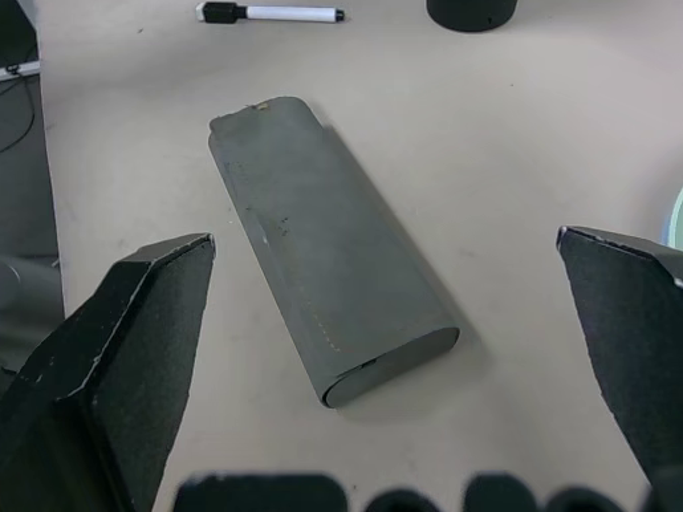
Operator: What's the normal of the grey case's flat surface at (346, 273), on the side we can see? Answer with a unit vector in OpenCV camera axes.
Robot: x=-0.08, y=-0.58, z=-0.81
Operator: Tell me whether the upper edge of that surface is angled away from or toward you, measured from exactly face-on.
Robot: away
